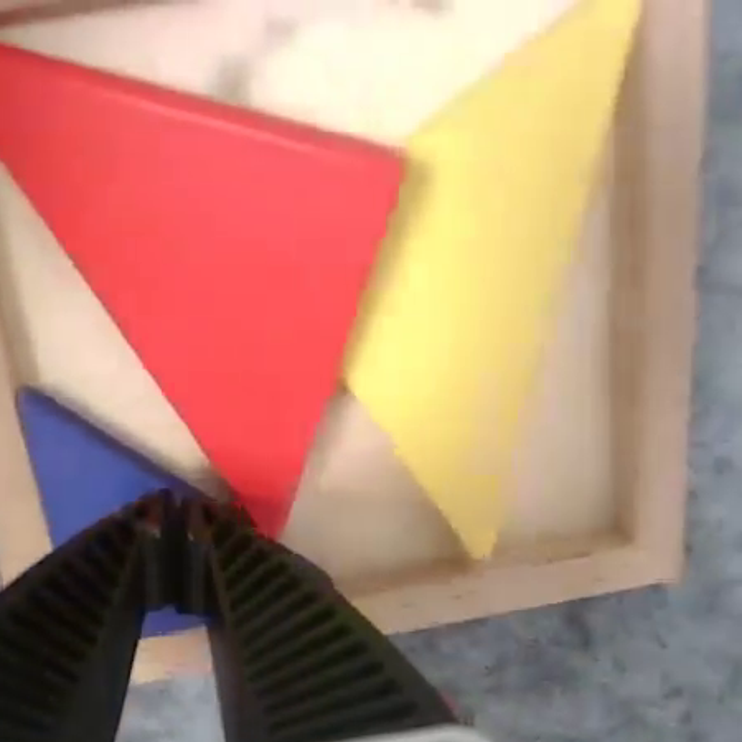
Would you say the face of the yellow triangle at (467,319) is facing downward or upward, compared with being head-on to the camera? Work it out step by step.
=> Normal (right, down, forward): (0.15, 0.28, -0.95)
Result: down
